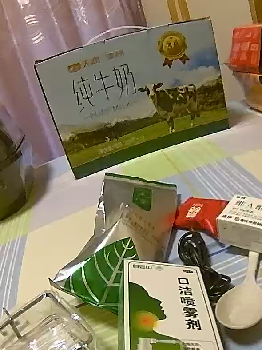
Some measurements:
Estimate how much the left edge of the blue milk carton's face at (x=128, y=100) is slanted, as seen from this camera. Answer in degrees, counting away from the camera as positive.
-12
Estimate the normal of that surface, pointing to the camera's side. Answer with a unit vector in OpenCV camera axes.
[0.22, 0.32, -0.92]
